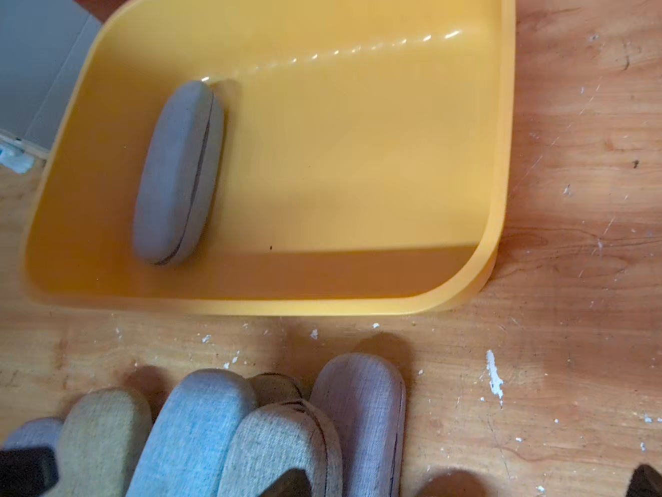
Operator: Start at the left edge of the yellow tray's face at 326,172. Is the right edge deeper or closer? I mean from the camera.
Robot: closer
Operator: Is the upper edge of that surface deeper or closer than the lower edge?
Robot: deeper
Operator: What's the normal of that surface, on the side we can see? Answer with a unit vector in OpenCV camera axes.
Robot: [-0.57, -0.32, -0.76]
